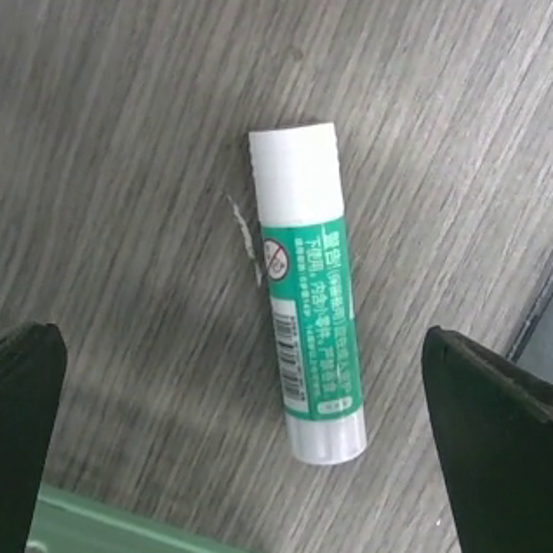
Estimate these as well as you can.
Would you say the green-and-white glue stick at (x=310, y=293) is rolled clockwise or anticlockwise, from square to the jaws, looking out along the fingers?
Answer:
Anticlockwise
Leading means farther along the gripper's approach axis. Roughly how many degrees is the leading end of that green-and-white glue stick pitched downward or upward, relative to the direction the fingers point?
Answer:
52 degrees up
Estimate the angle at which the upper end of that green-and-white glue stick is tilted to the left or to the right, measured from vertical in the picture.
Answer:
6 degrees left
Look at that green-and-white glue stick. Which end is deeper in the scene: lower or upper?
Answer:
Lower
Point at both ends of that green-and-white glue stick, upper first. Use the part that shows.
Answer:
(x=293, y=126) and (x=328, y=464)
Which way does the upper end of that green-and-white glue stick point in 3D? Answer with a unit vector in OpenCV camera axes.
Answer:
x=-0.11, y=-0.97, z=-0.24
